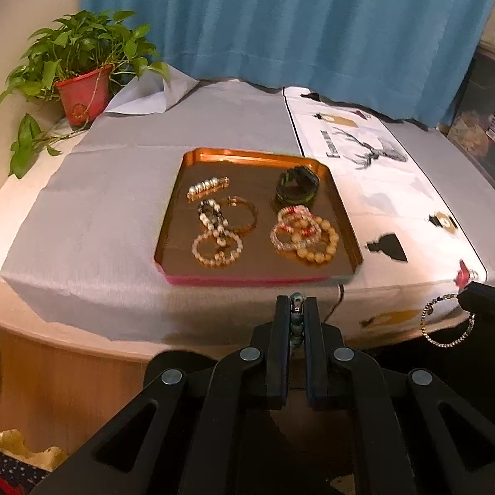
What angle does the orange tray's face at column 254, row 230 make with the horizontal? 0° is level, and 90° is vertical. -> 1 degree.
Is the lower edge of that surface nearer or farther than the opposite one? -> Nearer.
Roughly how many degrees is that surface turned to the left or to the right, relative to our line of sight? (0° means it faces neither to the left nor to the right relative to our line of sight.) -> 6 degrees right.
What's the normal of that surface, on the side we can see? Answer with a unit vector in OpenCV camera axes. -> x=0.06, y=-0.61, z=-0.79
